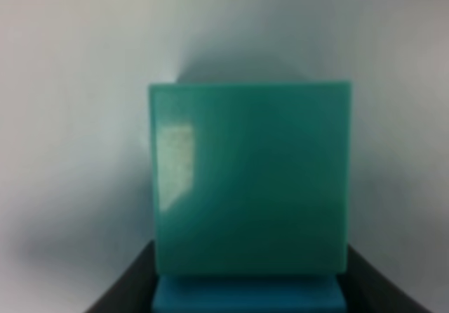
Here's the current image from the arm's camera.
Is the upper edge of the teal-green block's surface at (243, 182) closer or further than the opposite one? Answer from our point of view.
Closer

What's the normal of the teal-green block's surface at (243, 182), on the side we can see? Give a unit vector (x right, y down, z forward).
(-0.01, 0.21, -0.98)

